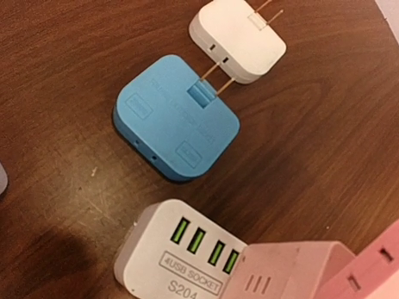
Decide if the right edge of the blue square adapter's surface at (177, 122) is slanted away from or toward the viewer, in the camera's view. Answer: Away
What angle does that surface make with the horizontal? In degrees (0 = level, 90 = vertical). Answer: 0 deg
